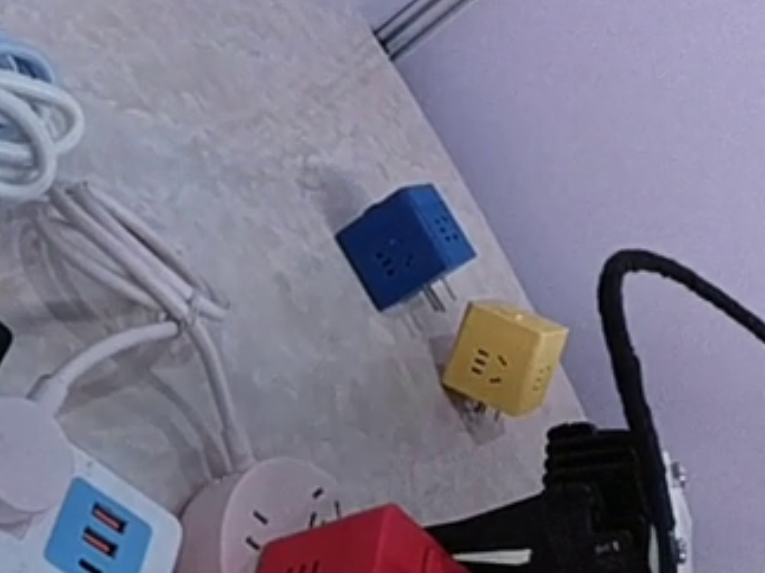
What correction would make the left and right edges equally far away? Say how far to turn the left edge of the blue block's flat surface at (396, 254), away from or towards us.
turn it 22 degrees towards us

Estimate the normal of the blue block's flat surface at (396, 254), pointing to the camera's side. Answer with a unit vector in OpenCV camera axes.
x=-0.38, y=0.16, z=-0.91

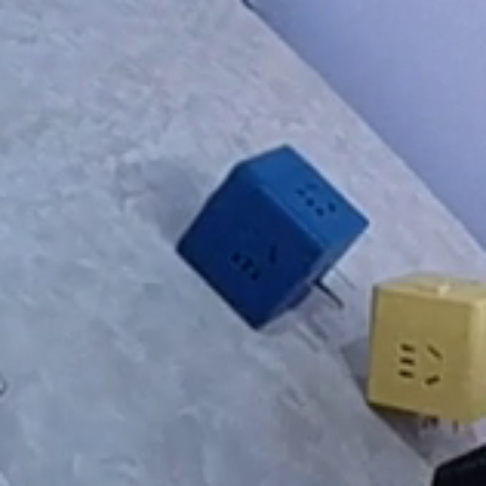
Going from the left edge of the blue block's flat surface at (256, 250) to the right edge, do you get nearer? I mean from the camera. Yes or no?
yes

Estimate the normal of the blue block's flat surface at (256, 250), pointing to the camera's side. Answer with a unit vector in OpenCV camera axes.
x=-0.44, y=0.24, z=-0.86

